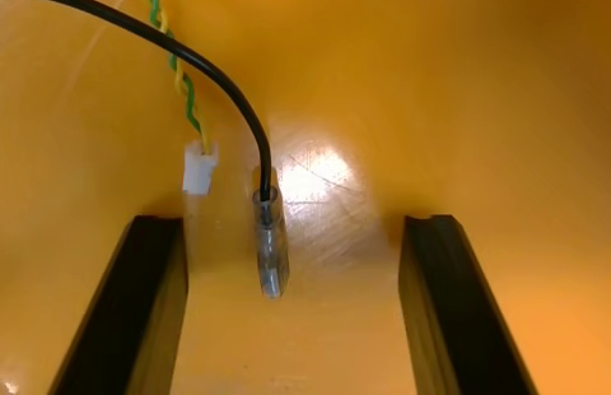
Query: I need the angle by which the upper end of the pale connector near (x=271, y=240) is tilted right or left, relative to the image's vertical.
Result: left by 6 degrees
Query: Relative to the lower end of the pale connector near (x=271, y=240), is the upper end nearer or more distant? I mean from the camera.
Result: nearer
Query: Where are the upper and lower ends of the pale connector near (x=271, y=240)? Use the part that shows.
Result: (x=266, y=187) and (x=277, y=297)
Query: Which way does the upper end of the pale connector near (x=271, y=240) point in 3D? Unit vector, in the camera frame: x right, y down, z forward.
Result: (-0.06, -0.79, -0.61)
